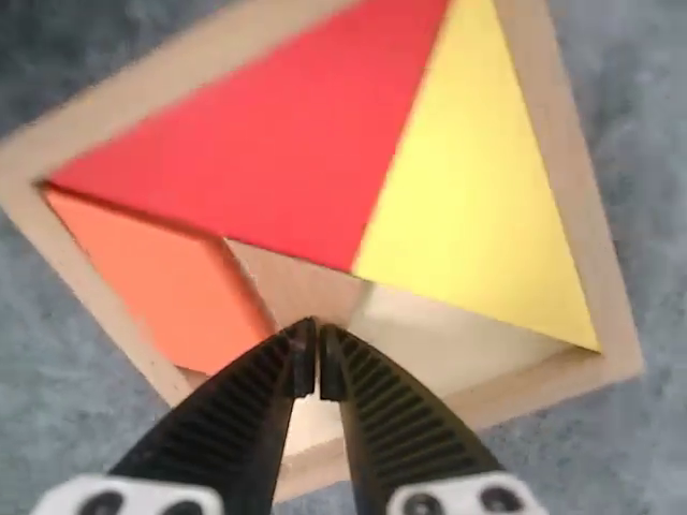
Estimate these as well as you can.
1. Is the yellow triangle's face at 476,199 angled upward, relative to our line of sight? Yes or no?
no
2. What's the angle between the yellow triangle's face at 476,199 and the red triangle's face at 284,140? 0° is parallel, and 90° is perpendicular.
1 degree
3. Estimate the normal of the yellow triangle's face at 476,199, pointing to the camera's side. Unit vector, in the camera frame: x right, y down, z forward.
(0.04, 0.44, -0.90)
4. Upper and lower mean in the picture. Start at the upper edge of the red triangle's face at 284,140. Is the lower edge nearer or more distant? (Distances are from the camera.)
more distant
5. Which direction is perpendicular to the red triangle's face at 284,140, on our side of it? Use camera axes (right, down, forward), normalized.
(0.05, 0.42, -0.91)
